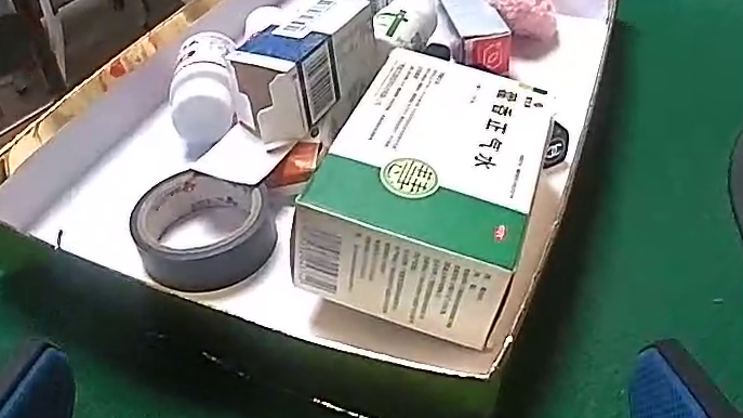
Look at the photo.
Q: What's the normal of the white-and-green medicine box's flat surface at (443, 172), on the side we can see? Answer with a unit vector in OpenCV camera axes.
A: [0.10, -0.70, -0.71]
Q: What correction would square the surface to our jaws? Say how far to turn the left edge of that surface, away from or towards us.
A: turn it 4° away from us
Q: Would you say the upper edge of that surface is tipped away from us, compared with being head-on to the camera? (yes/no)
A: yes
